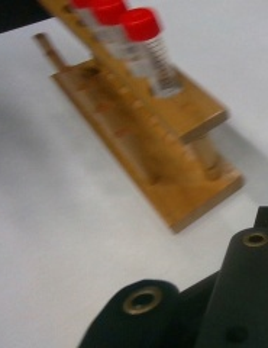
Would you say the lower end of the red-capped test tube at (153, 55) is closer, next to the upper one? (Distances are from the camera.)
no

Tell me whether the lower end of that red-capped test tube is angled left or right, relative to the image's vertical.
right

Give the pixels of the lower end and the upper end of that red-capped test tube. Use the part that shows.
(169, 96) and (135, 8)

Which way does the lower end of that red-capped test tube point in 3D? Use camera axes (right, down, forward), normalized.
(0.36, 0.59, 0.73)

